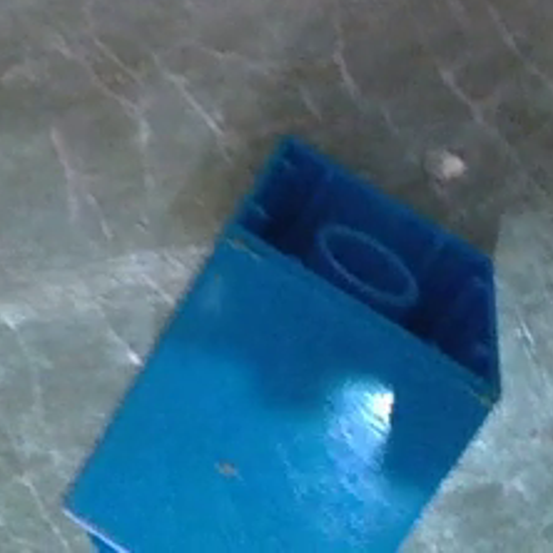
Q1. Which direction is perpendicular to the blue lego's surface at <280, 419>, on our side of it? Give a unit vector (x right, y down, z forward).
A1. x=-0.21, y=0.40, z=-0.89

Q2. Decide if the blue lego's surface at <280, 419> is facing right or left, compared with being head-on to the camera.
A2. left

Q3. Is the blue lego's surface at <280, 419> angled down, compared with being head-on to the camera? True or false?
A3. true

